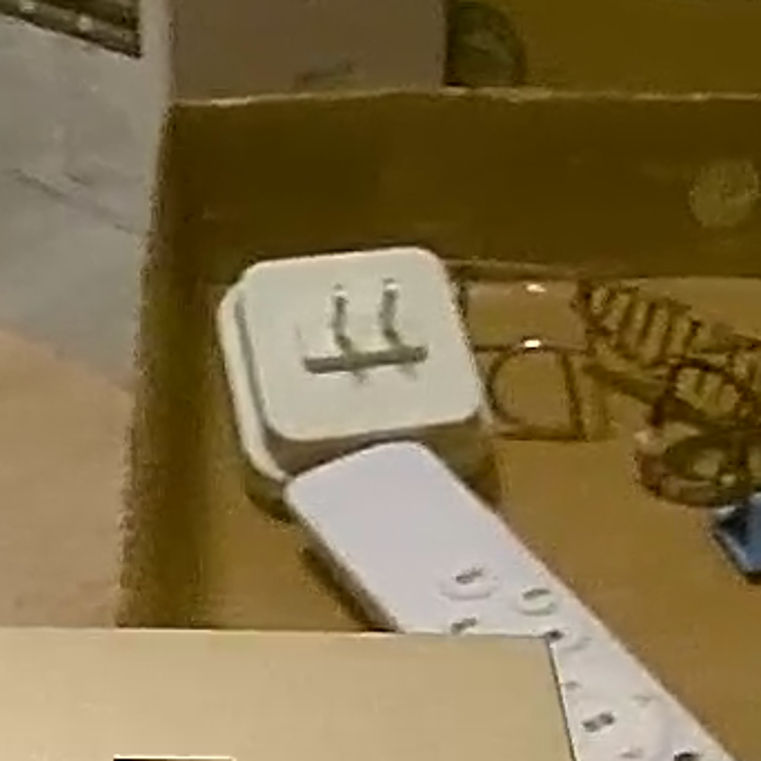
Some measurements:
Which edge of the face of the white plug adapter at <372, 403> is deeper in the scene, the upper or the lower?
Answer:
the upper edge
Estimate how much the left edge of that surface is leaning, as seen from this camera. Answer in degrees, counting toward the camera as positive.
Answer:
8
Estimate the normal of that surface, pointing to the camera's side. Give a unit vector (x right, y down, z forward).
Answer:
(0.12, -0.55, -0.83)
